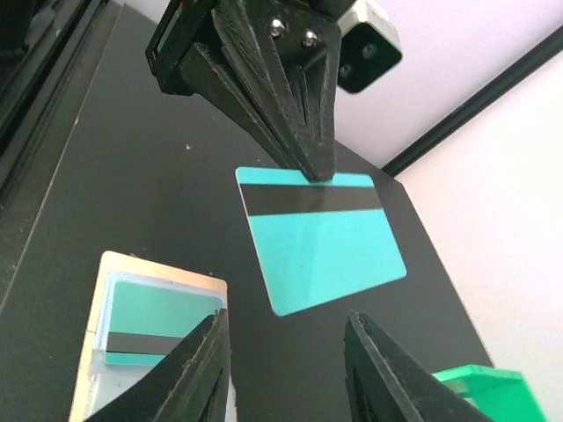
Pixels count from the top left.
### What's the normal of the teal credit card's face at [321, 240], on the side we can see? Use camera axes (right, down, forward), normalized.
[0.60, -0.39, -0.70]

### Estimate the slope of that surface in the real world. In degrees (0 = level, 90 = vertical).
14 deg

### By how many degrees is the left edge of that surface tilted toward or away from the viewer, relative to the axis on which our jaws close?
Toward by 38 deg

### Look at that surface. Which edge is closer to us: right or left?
Left

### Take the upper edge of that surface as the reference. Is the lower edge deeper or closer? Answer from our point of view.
Closer

